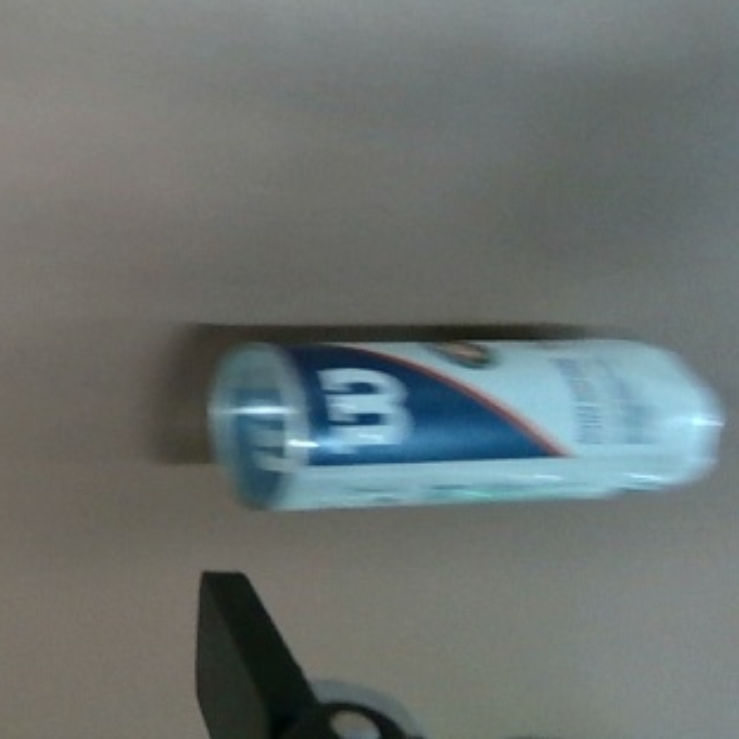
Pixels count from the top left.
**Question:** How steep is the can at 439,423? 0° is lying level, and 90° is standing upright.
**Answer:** 5°

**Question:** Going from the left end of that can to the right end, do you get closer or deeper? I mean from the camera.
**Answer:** Deeper

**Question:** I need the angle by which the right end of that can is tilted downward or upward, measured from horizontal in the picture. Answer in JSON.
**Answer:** {"direction": "up", "degrees": 1}

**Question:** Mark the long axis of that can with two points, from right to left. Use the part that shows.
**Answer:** 722,418 and 209,428

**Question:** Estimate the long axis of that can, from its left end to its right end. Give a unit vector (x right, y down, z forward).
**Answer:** x=0.89, y=-0.03, z=0.45

